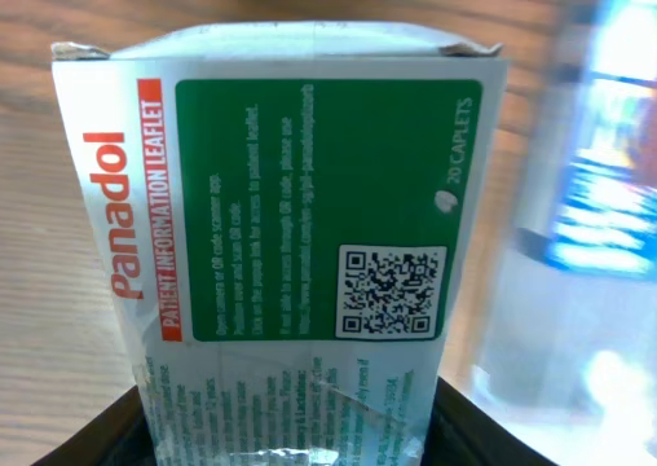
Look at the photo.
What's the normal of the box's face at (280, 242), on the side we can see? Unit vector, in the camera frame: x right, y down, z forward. (0.05, 0.37, -0.93)
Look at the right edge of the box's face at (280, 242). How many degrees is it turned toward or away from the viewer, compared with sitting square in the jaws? 3° toward the viewer
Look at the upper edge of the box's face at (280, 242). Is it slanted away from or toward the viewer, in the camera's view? toward the viewer
